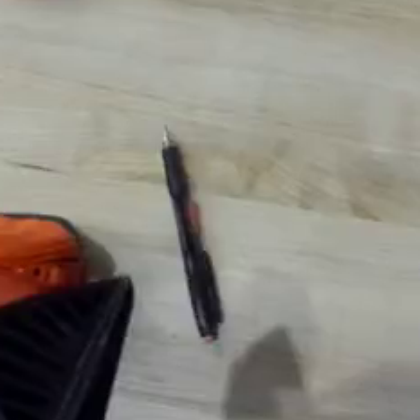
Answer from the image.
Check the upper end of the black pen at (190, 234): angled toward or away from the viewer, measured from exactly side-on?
Away.
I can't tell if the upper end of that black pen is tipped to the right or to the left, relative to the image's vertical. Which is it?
Left.
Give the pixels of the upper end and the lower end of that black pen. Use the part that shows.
(166, 126) and (214, 340)
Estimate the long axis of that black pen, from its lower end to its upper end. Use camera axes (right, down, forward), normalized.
[-0.22, -0.93, 0.31]
